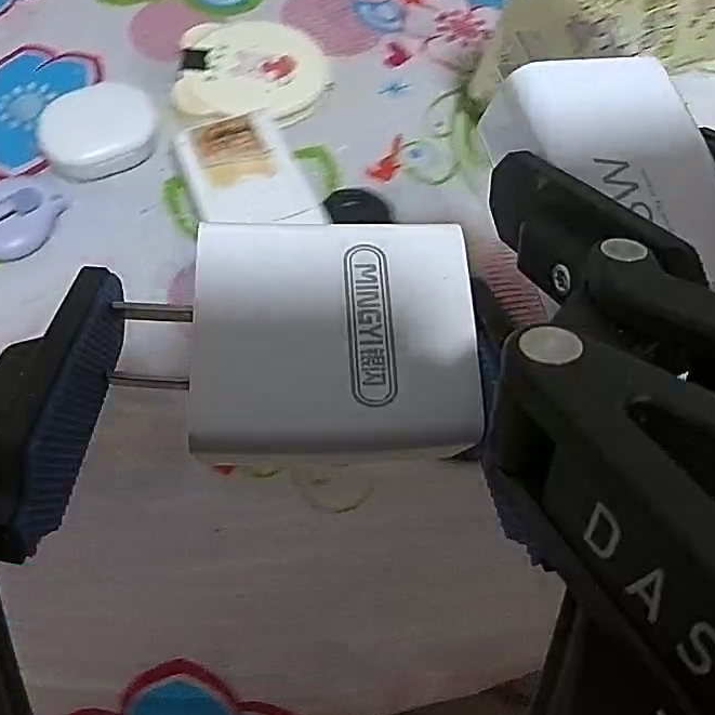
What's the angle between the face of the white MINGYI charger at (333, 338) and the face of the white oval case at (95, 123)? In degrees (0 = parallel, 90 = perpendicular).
11 deg
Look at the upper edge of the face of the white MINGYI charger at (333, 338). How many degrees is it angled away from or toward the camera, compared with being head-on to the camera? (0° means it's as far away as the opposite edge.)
14 deg away
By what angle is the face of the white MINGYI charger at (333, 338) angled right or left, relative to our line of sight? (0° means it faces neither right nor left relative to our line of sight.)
6 deg right
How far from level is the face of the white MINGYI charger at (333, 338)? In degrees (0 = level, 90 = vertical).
12 deg
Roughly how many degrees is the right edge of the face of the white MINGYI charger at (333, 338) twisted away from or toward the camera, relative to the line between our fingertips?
1 deg away
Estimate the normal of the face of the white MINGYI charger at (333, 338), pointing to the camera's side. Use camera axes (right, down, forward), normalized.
(0.14, -0.22, -0.97)
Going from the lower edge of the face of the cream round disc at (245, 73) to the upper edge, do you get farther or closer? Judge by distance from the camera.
farther
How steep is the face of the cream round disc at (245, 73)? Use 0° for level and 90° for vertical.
2 deg
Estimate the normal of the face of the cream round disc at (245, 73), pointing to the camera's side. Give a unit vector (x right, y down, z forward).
(0.12, -0.40, -0.91)
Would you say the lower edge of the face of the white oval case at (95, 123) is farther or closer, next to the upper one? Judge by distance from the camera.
closer
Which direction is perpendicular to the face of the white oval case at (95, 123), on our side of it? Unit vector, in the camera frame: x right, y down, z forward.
(0.15, -0.40, -0.91)
